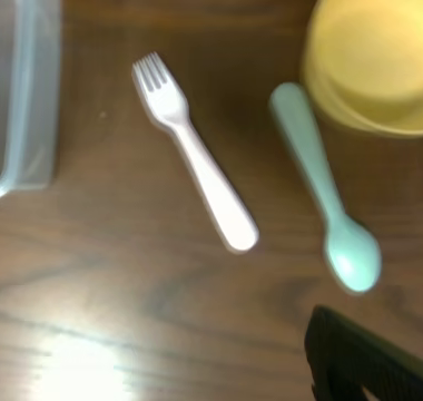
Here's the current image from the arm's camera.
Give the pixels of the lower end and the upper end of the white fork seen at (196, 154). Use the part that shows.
(250, 249) and (140, 60)

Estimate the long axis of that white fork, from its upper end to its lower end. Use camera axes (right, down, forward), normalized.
(0.49, 0.87, 0.03)

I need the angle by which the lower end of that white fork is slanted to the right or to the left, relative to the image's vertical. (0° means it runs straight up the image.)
right by 30 deg

